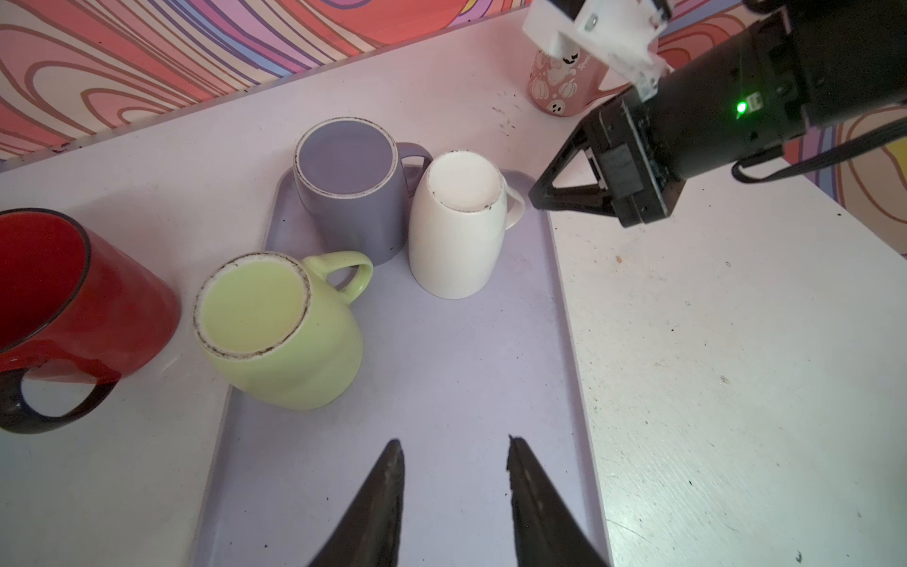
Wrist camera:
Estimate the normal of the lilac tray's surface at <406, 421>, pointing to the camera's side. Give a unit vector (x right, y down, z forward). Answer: x=0.10, y=-0.41, z=-0.91
